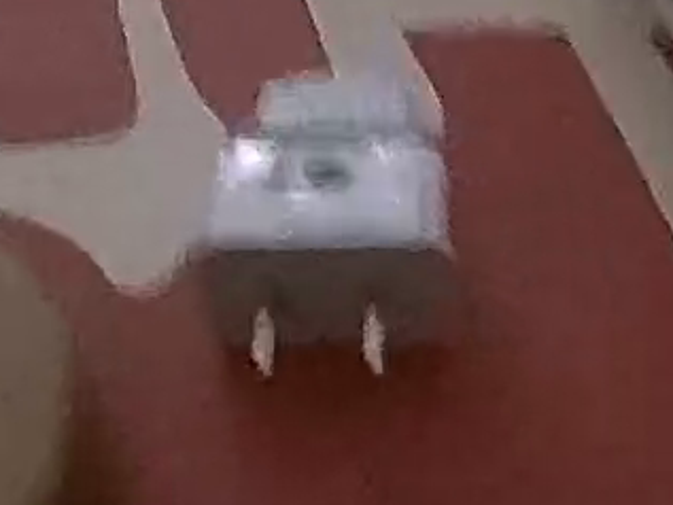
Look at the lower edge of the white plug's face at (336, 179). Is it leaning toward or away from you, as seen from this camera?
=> toward me
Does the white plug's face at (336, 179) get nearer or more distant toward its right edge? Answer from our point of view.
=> nearer
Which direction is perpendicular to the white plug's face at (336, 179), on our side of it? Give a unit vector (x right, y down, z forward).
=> (-0.11, -0.77, -0.63)
